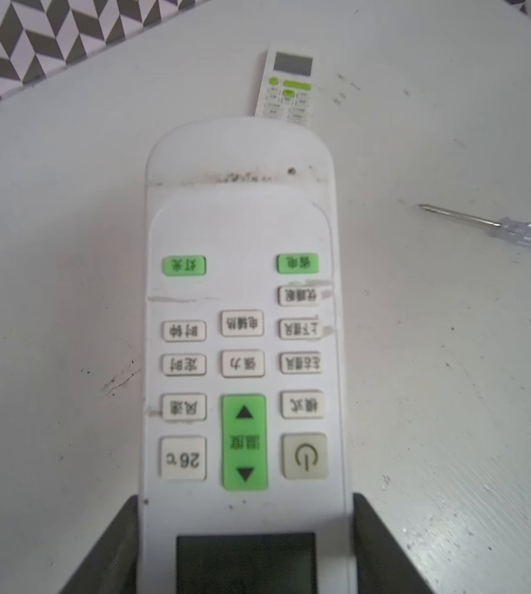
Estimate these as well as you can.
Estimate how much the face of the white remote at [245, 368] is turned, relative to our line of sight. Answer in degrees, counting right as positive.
2

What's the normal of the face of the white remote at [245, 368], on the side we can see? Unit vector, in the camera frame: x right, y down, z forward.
(0.09, -0.26, -0.96)

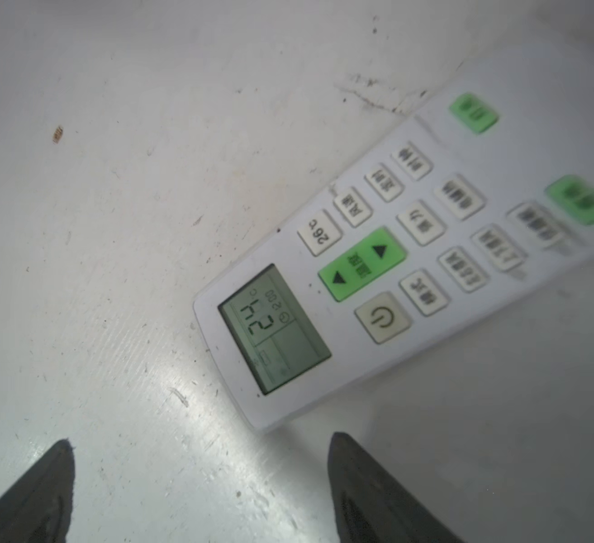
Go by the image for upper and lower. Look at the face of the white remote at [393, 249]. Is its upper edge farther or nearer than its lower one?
farther

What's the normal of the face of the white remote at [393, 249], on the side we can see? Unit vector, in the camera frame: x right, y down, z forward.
(-0.22, -0.17, -0.96)

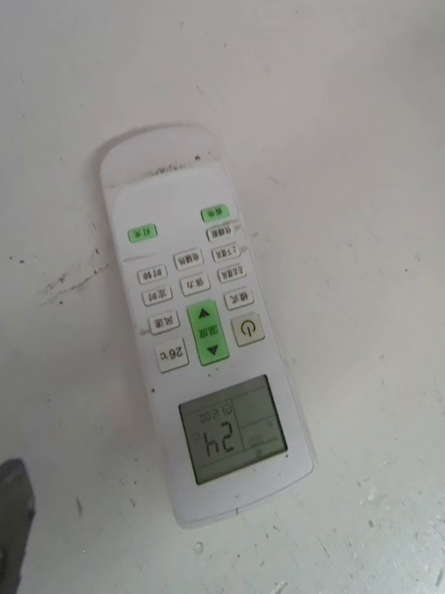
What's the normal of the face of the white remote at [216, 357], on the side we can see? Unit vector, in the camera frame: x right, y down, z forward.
(0.04, -0.20, -0.98)

